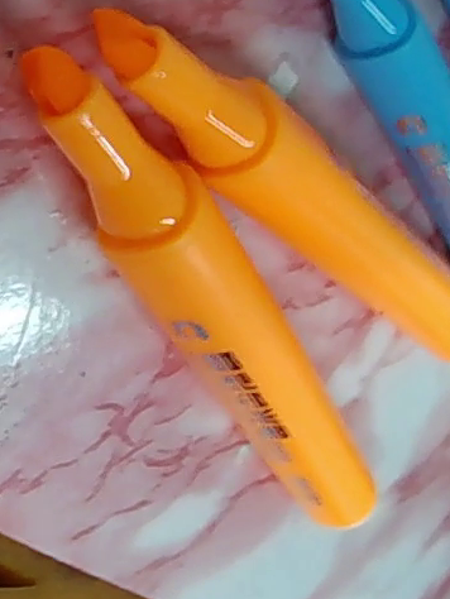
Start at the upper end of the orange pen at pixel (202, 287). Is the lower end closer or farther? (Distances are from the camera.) farther
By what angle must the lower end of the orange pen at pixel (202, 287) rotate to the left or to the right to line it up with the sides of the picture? turn it to the left by 34 deg
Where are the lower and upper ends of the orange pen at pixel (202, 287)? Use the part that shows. (355, 525) and (31, 49)
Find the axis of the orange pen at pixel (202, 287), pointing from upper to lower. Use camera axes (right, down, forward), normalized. [0.40, 0.58, 0.71]
